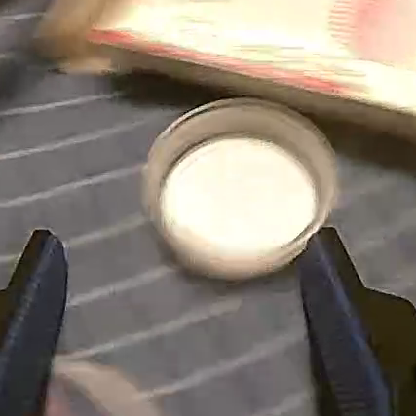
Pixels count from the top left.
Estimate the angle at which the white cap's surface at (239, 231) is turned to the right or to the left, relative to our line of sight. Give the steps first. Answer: Normal (right, down, forward): [0.15, -0.48, -0.86]
Result: to the right by 13°
